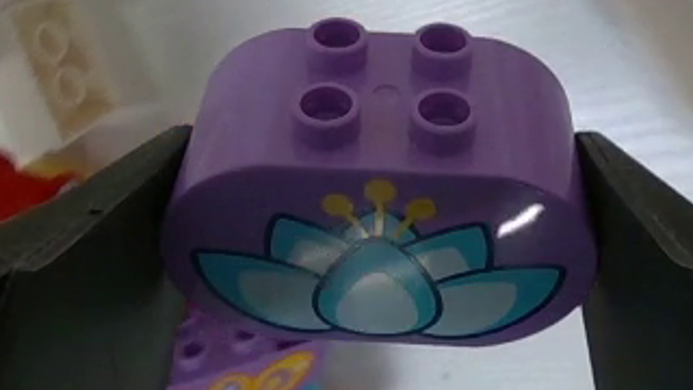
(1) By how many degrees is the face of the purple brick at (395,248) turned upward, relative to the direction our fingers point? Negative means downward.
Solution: 19
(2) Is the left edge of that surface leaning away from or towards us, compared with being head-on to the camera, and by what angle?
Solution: 3 deg away from us
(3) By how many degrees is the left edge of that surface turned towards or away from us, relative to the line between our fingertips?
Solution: 0 deg
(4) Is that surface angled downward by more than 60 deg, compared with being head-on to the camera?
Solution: no
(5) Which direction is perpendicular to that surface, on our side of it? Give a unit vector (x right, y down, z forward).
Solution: x=-0.08, y=0.66, z=-0.75
